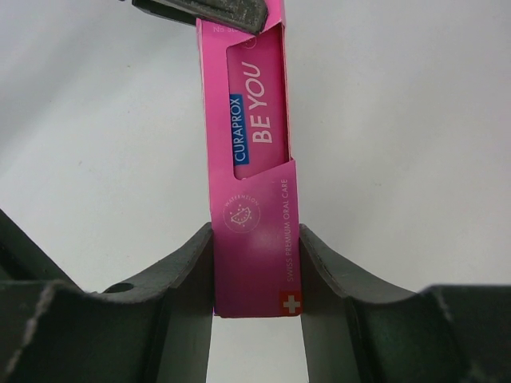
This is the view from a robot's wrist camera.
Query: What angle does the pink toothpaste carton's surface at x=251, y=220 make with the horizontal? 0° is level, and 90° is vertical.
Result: 5 degrees
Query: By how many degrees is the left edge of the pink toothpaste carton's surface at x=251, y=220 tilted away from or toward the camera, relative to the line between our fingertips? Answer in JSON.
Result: {"direction": "toward", "degrees": 2}
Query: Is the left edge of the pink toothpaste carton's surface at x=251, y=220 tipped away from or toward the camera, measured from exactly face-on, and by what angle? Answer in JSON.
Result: {"direction": "none", "degrees": 0}
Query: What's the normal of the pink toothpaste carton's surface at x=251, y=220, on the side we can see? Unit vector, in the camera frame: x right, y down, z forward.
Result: [0.02, -0.14, -0.99]
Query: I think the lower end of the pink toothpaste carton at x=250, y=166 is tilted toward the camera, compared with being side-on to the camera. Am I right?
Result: Yes
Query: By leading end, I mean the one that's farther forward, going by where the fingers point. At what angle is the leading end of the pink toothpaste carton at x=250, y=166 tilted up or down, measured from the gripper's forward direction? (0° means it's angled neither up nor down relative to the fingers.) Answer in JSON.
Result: {"direction": "up", "degrees": 30}
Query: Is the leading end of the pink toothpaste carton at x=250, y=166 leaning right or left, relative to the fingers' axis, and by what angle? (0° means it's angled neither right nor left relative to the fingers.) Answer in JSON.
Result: {"direction": "left", "degrees": 4}
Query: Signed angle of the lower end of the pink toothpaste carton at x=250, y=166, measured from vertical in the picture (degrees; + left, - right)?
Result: -3
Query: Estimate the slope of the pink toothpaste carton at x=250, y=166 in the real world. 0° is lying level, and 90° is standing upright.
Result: 1 degree
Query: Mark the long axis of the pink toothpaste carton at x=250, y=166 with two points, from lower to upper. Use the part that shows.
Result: x=259, y=318 and x=240, y=1
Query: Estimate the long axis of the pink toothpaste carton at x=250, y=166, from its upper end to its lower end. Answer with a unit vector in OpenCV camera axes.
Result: [0.06, 0.98, -0.17]
